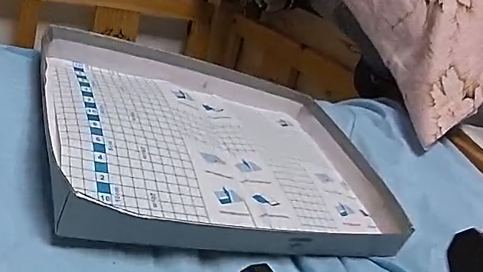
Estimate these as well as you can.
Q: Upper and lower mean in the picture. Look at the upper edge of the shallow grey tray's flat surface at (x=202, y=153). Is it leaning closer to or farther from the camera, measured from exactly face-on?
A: Farther from the camera.
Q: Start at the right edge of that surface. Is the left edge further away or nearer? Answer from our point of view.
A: Nearer.
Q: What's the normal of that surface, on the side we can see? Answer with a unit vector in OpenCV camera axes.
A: (0.46, -0.77, -0.45)
